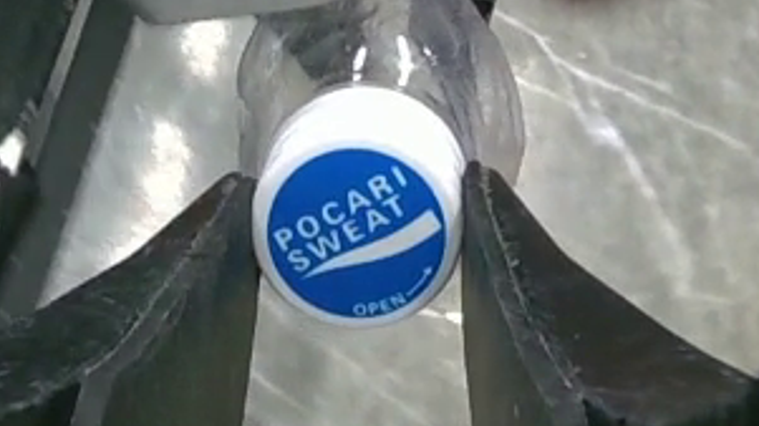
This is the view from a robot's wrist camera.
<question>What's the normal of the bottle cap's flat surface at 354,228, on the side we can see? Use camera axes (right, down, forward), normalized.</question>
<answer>[-0.03, 0.34, -0.94]</answer>
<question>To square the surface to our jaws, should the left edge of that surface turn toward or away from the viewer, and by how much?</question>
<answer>0 deg.</answer>
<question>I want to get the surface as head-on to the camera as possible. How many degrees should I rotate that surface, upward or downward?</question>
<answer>Turn it 21 deg up.</answer>
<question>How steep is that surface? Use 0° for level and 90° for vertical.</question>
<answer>36 deg.</answer>
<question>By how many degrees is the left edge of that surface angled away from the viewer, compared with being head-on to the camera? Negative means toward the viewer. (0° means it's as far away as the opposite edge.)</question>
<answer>3</answer>
